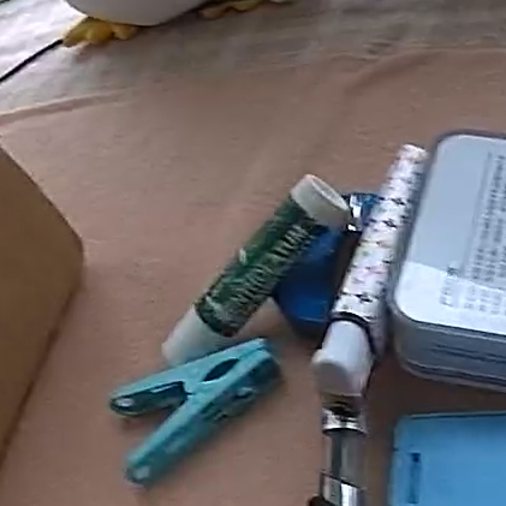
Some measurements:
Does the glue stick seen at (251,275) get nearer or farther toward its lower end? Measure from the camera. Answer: farther
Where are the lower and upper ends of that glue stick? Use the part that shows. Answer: (174,366) and (330,186)
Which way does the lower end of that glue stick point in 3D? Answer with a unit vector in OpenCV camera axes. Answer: [-0.62, 0.72, 0.30]
